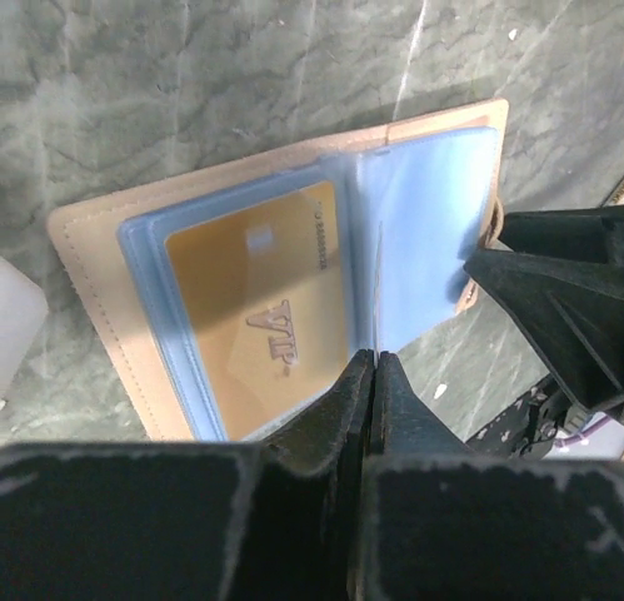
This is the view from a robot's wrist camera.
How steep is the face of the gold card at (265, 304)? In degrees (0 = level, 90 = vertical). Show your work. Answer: Normal (right, down, forward): (0.55, 0.47, -0.69)
Up: (0.53, 0.45, -0.72)
Result: 2 deg
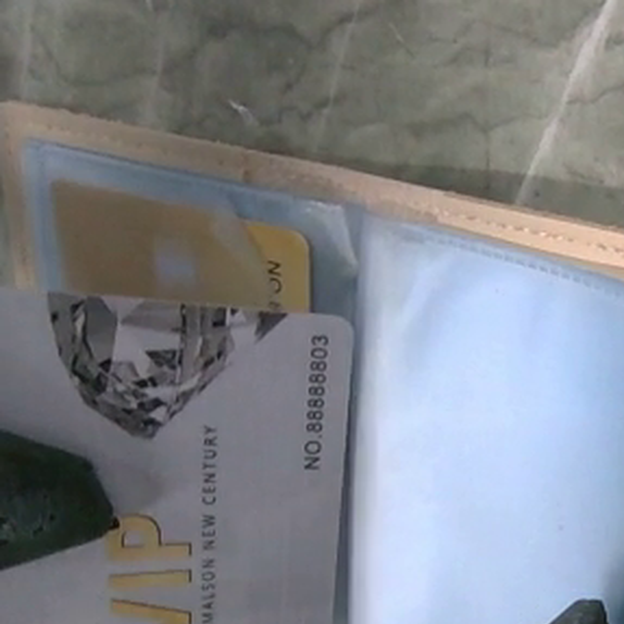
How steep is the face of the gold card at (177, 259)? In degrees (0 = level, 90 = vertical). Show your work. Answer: Normal (right, down, forward): (-0.63, 0.06, -0.77)
Up: (-0.65, 0.15, -0.75)
Result: 5 deg
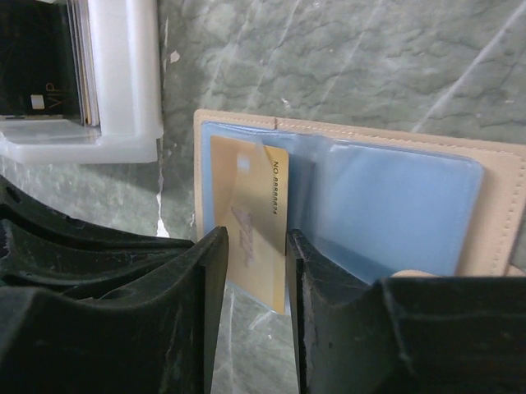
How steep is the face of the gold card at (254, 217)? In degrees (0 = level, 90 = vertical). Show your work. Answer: Normal (right, down, forward): (-0.63, 0.25, -0.73)
Up: (-0.62, 0.21, -0.76)
Result: 3 deg
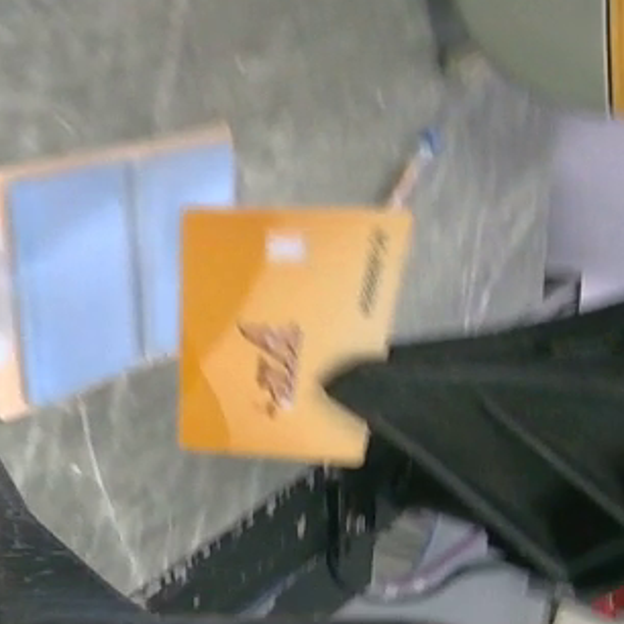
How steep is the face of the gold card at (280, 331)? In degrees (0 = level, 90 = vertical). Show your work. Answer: Normal (right, down, forward): (0.06, 0.55, -0.84)
Up: (0.84, 0.15, -0.52)
Result: 56 deg
